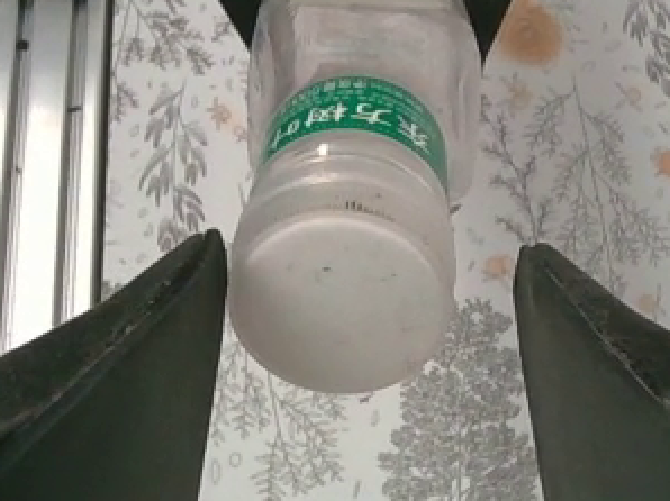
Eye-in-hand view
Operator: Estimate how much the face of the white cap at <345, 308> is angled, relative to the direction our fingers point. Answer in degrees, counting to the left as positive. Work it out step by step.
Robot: Normal (right, down, forward): [-0.02, 0.54, -0.84]
Fingers: [0.04, -0.83, 0.55]
Result: -2
